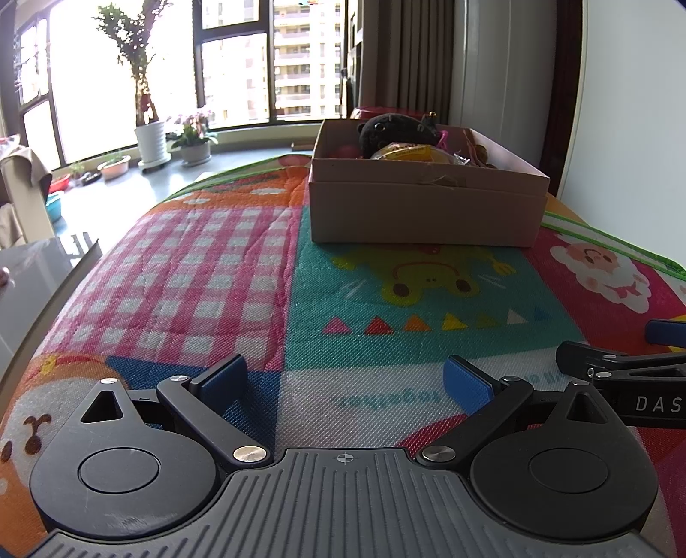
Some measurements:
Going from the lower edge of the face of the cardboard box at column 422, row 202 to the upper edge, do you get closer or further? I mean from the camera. Closer
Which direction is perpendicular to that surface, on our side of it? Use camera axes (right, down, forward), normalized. [0.03, 0.62, -0.78]
